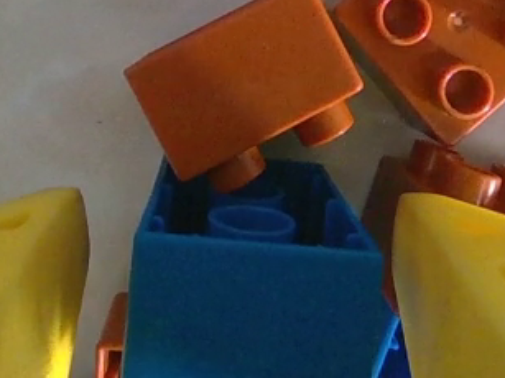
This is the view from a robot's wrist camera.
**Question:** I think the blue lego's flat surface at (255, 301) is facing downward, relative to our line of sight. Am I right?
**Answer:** yes

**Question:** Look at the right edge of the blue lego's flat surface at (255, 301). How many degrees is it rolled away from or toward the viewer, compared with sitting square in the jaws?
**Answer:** away by 1°

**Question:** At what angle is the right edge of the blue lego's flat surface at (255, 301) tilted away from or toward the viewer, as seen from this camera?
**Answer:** away by 3°

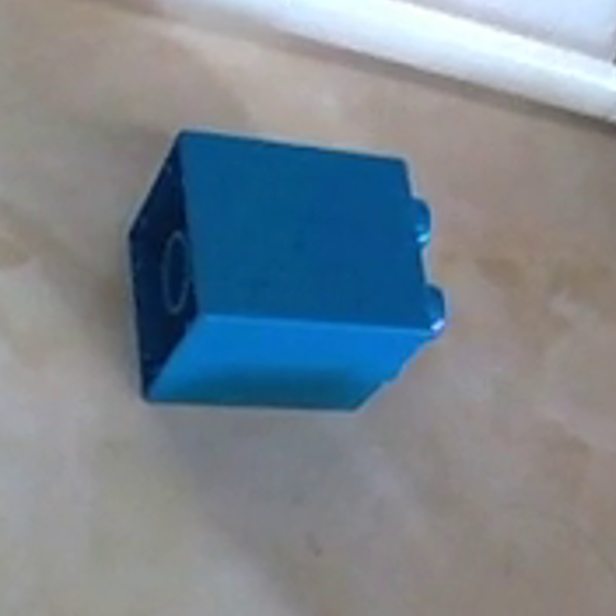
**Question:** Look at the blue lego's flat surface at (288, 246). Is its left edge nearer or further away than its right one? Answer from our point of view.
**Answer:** nearer

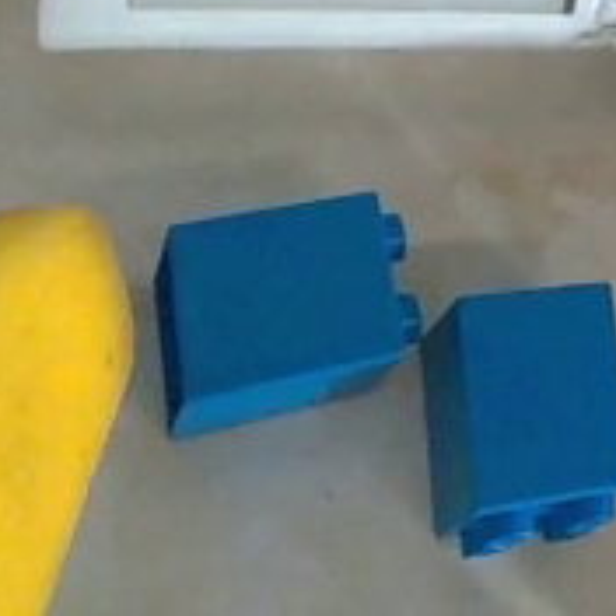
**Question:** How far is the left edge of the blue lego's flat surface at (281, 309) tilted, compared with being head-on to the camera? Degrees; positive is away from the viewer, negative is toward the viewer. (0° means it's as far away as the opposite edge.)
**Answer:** -6

